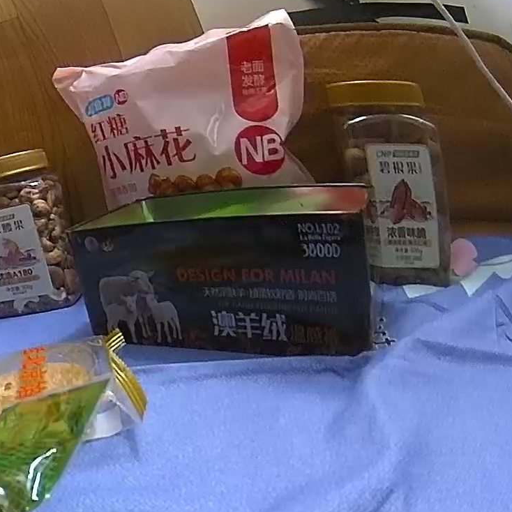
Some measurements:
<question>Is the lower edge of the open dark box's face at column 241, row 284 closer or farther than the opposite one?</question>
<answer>Farther</answer>
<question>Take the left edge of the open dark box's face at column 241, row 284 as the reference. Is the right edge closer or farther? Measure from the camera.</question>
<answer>Closer</answer>
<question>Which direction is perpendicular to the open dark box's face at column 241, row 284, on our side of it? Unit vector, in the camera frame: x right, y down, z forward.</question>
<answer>x=-0.28, y=0.26, z=-0.92</answer>
